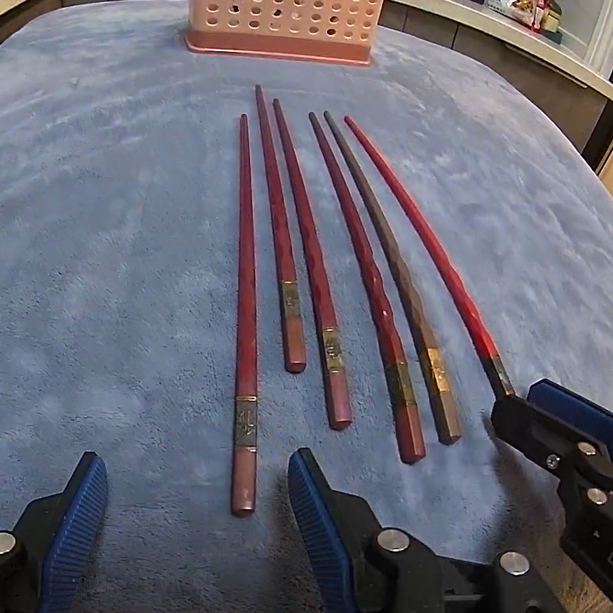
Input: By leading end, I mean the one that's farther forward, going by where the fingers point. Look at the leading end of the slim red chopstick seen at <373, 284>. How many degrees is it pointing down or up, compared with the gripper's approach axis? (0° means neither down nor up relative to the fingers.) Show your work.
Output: Ends: upper <310, 112>; lower <414, 463>
Axis, lower to upper (right, down, forward): x=-0.13, y=-0.79, z=0.60
Fingers: x=-0.26, y=-0.18, z=0.95
Result: Up by 42 degrees
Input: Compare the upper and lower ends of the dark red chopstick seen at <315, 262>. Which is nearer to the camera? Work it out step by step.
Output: Ends: lower <341, 429>; upper <274, 99>
Axis, upper to lower (right, down, forward): x=0.12, y=0.79, z=-0.60
Result: Lower
